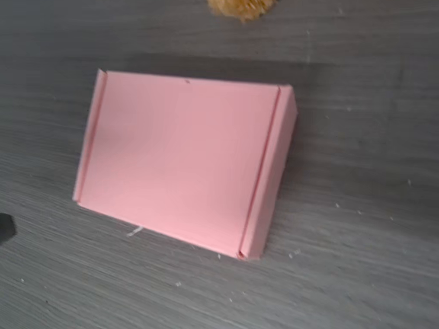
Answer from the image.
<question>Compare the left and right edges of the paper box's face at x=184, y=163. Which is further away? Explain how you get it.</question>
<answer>Normal (right, down, forward): (-0.40, -0.22, -0.89)
Result: left</answer>
